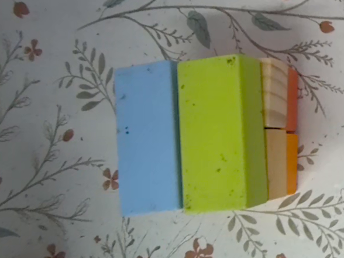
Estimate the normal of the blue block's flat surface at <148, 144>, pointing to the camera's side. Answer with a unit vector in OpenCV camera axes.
[-0.69, -0.03, -0.72]
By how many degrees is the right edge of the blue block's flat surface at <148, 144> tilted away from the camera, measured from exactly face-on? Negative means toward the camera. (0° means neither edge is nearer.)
-46
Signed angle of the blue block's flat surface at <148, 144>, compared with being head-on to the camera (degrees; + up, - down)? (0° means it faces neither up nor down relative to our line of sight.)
0
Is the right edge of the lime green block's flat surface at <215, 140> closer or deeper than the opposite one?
Closer
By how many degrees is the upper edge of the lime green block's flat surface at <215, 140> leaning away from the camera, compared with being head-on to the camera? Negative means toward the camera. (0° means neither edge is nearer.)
0
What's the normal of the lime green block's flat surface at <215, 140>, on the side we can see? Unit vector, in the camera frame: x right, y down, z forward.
[-0.69, -0.02, -0.72]
